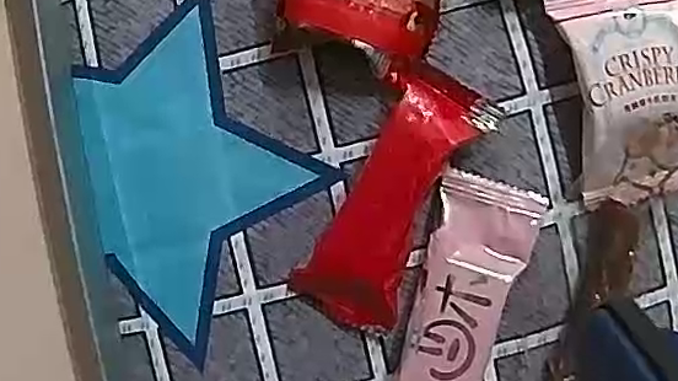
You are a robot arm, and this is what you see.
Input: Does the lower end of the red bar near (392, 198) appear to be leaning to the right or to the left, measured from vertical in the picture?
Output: Left
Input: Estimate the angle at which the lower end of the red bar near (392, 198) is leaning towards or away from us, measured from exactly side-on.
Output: Away by 7°
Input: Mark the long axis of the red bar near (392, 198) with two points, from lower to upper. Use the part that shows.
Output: (328, 321) and (453, 74)
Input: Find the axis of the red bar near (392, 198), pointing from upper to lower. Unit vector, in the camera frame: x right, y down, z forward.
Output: (-0.44, 0.89, 0.14)
